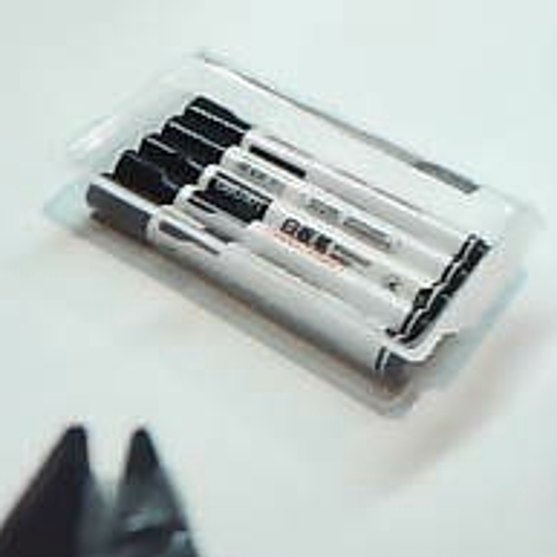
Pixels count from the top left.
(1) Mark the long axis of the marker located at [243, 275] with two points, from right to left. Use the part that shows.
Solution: [405, 364] and [88, 189]
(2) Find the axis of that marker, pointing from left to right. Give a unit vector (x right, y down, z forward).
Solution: x=0.83, y=0.43, z=-0.36
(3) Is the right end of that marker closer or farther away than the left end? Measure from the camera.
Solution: Closer.
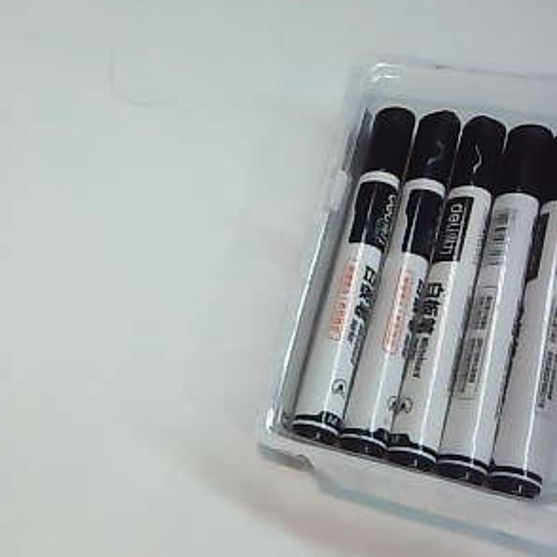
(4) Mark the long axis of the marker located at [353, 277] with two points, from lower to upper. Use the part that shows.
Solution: [310, 438] and [399, 107]
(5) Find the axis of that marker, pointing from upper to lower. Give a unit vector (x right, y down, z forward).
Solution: x=-0.23, y=0.86, z=-0.45
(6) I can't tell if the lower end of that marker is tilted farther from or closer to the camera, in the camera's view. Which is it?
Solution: Closer.
